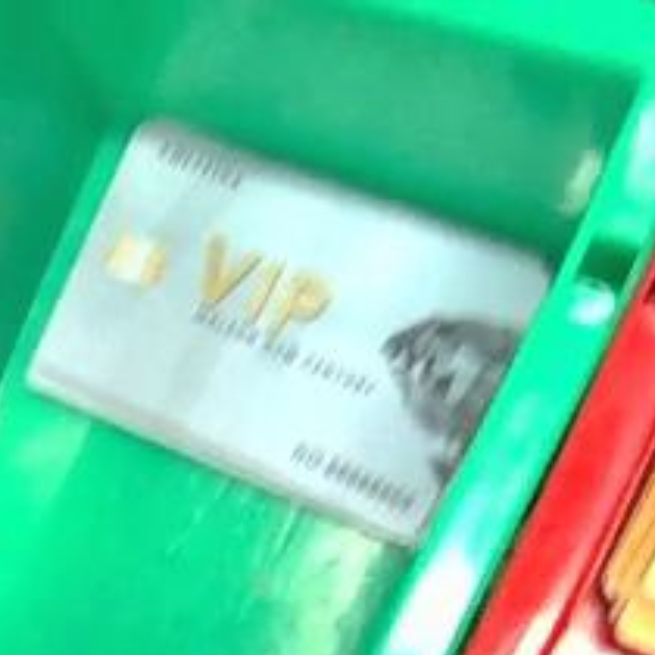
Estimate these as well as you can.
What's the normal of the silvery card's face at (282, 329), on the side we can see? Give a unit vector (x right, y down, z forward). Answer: [-0.08, -0.26, -0.96]
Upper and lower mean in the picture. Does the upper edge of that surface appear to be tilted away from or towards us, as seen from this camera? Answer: Away.
